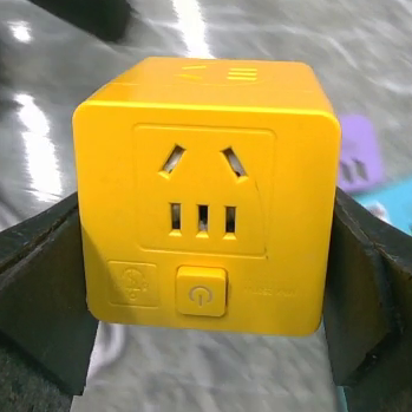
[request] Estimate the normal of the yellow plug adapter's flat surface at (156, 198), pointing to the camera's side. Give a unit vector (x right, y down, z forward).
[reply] x=-0.10, y=0.44, z=-0.89
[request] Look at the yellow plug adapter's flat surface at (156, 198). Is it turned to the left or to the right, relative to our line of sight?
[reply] left
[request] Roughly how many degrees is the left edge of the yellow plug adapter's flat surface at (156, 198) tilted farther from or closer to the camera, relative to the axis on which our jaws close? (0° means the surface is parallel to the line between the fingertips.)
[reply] 3 degrees farther
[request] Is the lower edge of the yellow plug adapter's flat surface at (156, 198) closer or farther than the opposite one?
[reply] farther
